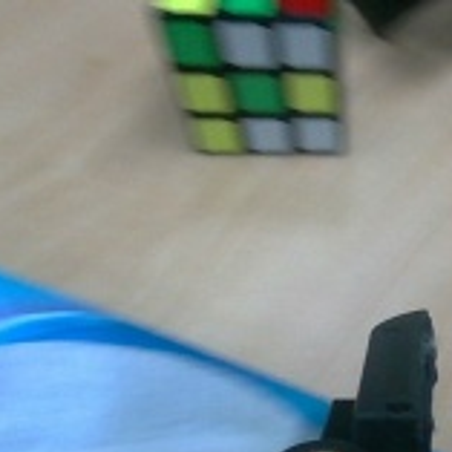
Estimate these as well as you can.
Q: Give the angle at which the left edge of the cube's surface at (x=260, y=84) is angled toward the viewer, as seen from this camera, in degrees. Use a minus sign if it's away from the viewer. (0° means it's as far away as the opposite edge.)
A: -7
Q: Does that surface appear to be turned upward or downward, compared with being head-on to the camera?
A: downward
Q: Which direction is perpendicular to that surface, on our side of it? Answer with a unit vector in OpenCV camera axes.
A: x=-0.13, y=0.68, z=-0.73
